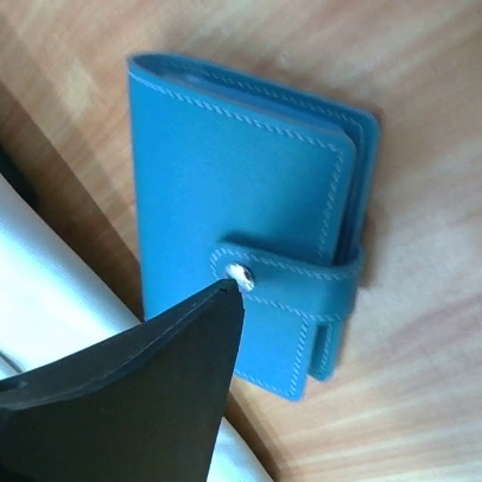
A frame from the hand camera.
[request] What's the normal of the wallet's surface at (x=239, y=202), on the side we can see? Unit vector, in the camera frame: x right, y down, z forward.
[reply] x=-0.55, y=0.45, z=-0.71
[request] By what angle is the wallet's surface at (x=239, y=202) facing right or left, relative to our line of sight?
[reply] left by 37 degrees
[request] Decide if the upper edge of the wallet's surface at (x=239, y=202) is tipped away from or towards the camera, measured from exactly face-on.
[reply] towards
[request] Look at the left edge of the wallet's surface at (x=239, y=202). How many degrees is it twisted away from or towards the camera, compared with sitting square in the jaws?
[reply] away by 20 degrees
